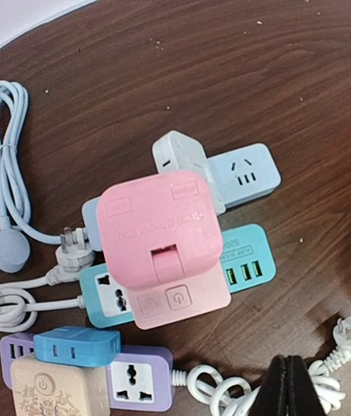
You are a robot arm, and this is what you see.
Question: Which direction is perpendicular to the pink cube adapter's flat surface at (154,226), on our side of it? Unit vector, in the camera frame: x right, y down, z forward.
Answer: [-0.05, -0.20, -0.98]

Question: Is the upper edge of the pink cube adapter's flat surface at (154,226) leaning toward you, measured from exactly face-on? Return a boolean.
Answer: false

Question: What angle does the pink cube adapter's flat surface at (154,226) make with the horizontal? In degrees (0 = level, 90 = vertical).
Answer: 3°

